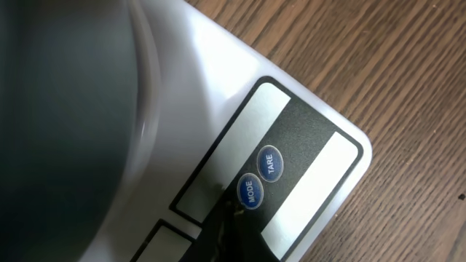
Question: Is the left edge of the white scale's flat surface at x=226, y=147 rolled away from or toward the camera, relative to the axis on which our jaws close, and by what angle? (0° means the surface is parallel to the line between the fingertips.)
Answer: 2 degrees toward the camera

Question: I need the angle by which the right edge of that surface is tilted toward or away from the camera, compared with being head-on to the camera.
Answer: 1 degree away from the camera

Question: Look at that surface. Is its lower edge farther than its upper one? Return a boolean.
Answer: true

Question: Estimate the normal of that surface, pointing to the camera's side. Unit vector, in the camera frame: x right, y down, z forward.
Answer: [0.04, 0.07, -1.00]

